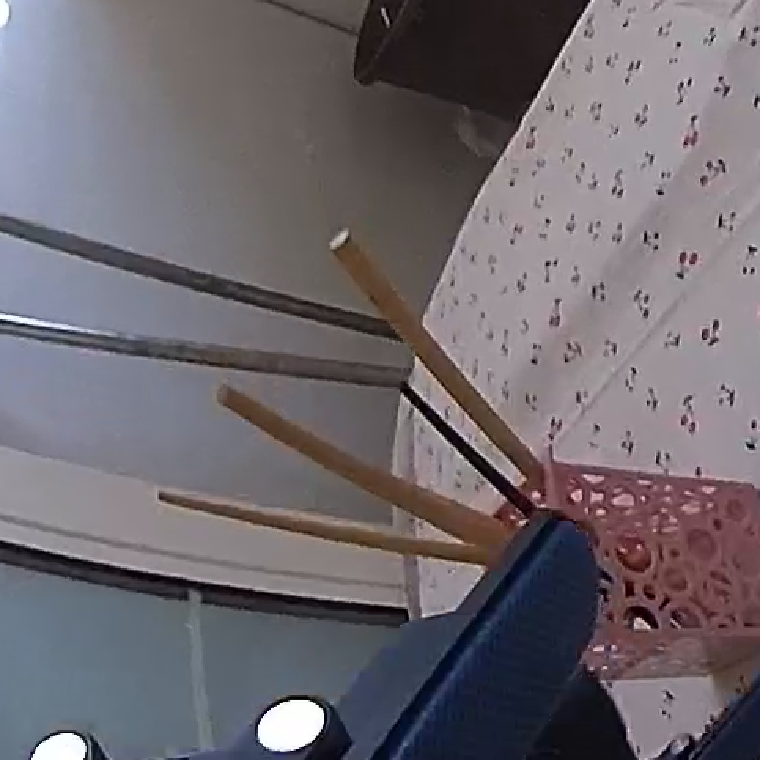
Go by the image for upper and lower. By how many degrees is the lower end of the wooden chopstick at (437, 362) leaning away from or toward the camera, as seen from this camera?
Away by 28 degrees.
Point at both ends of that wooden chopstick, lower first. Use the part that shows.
(546, 482) and (336, 235)
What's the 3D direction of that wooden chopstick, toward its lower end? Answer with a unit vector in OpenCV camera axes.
[0.62, 0.65, 0.44]
